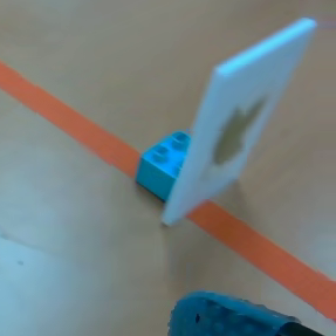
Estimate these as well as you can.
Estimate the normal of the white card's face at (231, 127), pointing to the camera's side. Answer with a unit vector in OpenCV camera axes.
[0.74, 0.54, -0.40]
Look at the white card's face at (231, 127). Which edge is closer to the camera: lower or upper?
Upper
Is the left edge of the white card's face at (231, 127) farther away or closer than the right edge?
Closer
